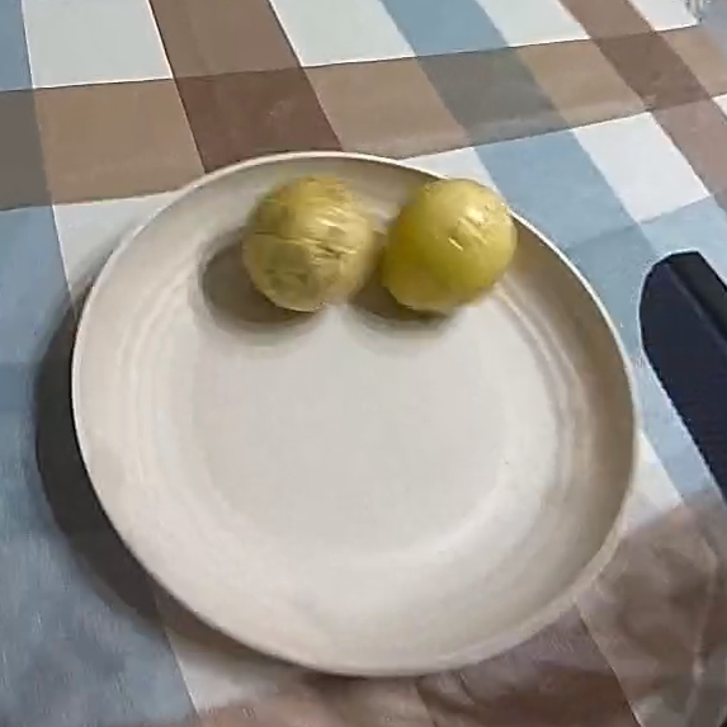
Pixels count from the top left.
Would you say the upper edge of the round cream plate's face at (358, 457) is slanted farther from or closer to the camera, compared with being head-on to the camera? farther
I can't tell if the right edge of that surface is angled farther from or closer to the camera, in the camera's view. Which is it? farther
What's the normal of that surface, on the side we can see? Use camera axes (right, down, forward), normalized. (0.30, -0.42, -0.86)
